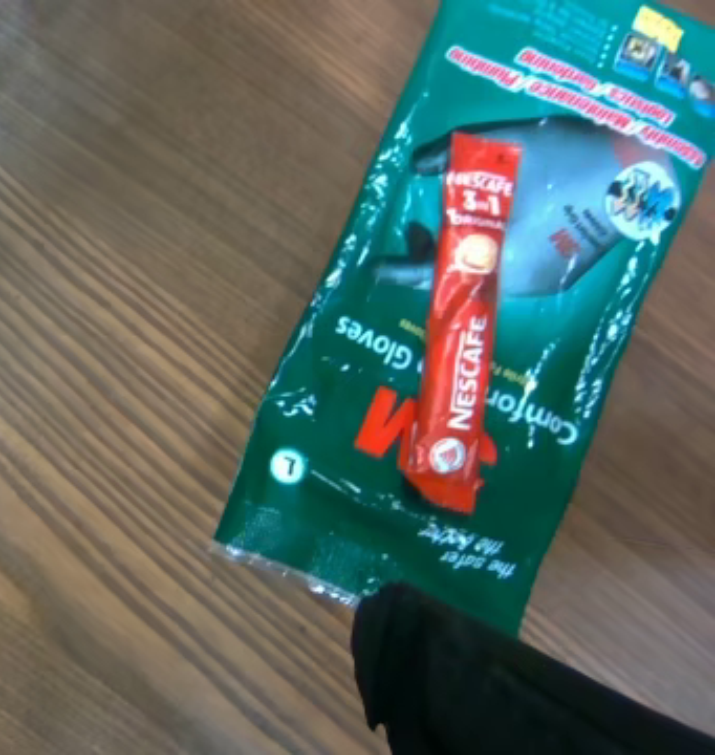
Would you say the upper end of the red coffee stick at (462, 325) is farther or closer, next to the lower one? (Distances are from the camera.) farther
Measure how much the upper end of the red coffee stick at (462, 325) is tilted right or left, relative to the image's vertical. 7° right
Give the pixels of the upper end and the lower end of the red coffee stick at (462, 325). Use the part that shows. (485, 133) and (440, 507)
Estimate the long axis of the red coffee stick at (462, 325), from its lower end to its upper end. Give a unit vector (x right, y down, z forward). x=0.12, y=-0.99, z=0.11
